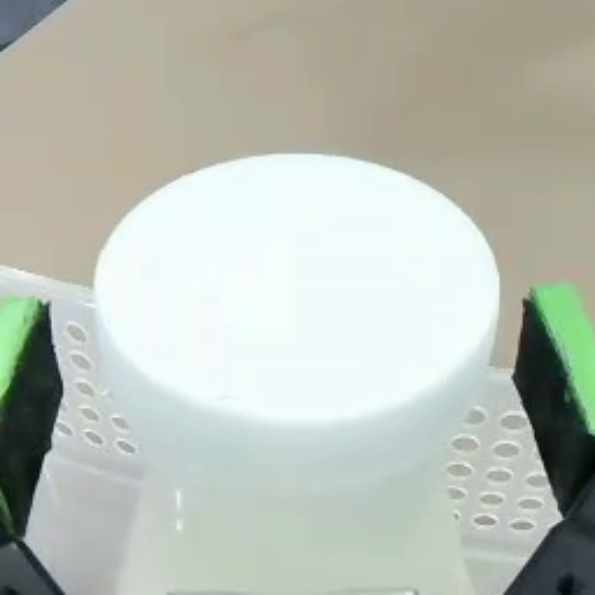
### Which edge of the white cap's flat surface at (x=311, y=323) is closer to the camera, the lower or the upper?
lower

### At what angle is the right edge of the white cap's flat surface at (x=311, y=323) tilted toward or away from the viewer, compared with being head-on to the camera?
2 deg away

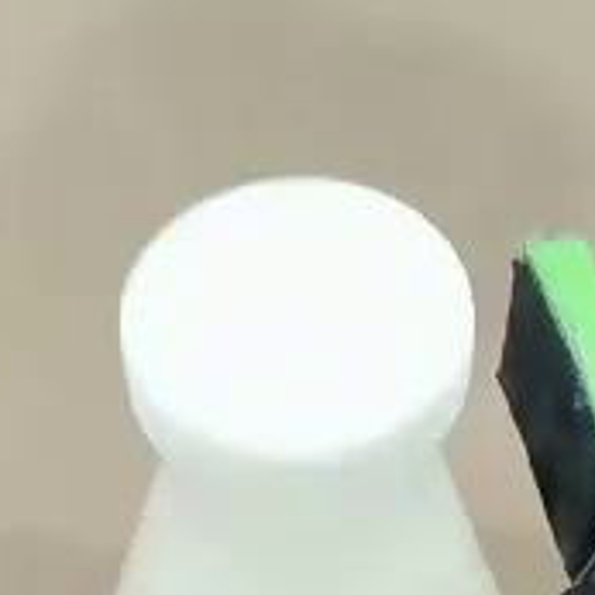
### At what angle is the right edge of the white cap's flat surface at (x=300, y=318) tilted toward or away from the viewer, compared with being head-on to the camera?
1 deg toward

